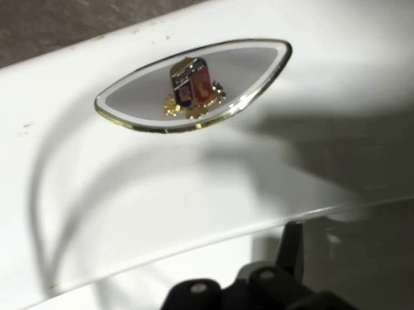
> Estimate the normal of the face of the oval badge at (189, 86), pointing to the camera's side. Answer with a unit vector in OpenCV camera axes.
[-0.41, -0.18, -0.89]
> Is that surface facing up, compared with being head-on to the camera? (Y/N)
Y
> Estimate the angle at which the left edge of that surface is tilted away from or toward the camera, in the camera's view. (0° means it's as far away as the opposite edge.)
27° away from the camera
